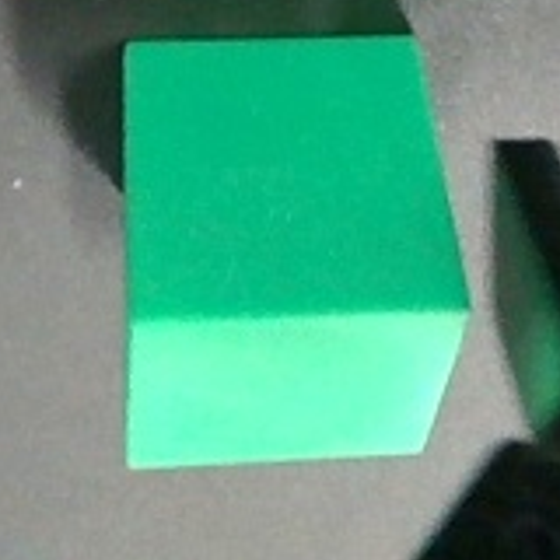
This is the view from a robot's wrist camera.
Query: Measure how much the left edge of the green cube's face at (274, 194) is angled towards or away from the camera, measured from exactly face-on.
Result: 4° towards
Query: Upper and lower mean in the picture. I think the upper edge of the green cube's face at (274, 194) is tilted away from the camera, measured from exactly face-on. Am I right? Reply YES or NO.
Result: YES
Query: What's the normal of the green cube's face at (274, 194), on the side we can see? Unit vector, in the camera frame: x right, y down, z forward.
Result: x=0.07, y=-0.42, z=-0.91
